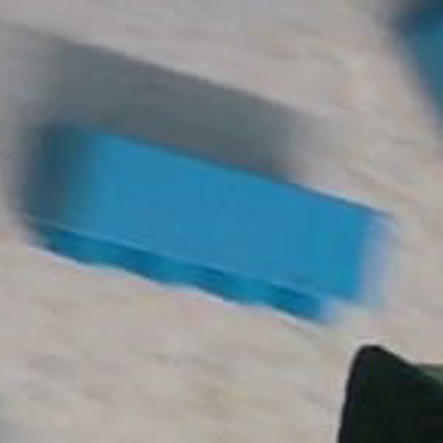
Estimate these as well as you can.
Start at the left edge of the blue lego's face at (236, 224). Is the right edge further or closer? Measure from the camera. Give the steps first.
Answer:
Normal (right, down, forward): x=0.46, y=0.11, z=-0.88
Result: further
